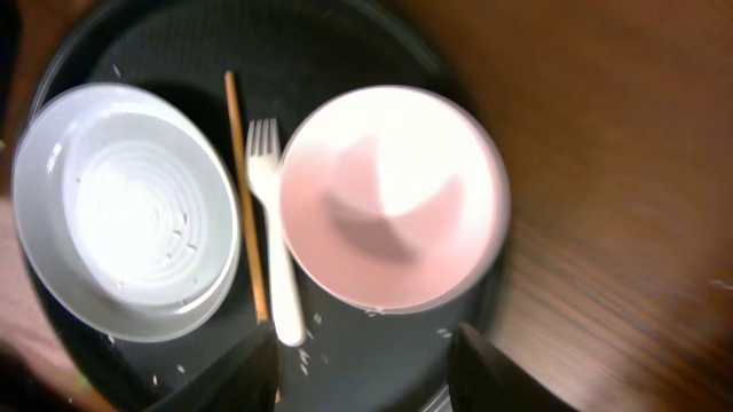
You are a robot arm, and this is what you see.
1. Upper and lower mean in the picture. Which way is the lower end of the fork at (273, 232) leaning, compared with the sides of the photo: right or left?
Right.
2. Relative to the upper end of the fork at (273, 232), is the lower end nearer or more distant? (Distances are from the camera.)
More distant.
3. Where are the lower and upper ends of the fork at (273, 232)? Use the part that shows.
(292, 347) and (256, 120)
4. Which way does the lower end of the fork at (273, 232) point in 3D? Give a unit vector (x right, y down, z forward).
[0.12, 0.98, 0.16]
